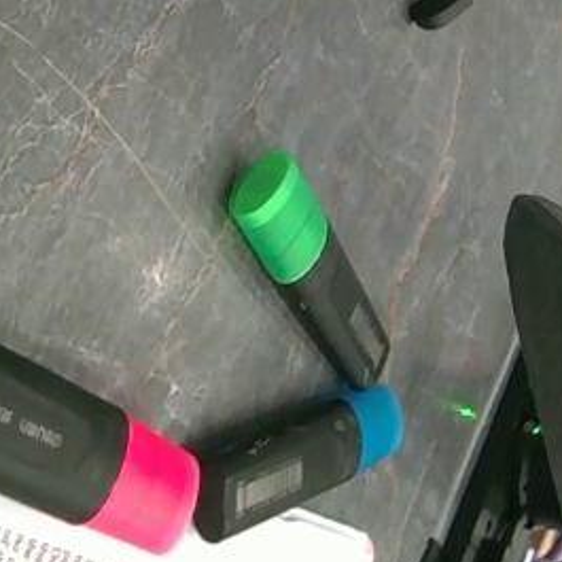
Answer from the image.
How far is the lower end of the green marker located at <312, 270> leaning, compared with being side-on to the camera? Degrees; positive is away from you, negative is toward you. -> 50
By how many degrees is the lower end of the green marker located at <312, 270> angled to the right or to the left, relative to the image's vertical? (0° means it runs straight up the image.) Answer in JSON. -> {"direction": "right", "degrees": 29}
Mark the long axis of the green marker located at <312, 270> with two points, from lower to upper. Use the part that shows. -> <376, 383> and <252, 163>
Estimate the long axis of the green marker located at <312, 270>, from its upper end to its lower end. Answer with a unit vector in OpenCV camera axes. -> [0.35, 0.57, 0.74]
